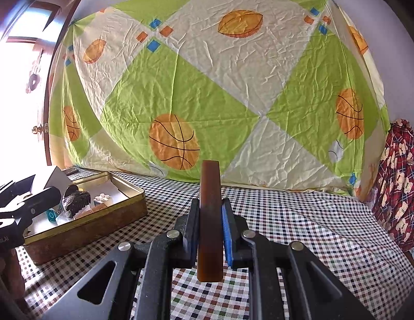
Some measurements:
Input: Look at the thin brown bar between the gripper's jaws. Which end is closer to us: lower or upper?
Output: The lower end.
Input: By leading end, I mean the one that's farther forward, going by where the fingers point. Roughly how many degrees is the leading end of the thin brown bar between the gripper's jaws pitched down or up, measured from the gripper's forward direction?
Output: 32° up.
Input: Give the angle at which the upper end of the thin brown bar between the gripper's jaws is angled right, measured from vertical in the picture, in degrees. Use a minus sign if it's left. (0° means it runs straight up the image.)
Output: -1
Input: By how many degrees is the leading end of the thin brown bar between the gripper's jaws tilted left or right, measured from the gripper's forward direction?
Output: 1° left.
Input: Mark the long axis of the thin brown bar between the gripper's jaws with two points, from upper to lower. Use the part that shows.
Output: <209, 160> and <212, 282>
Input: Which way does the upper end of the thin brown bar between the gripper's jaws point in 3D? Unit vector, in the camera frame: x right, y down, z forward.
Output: (0.00, -0.72, 0.69)
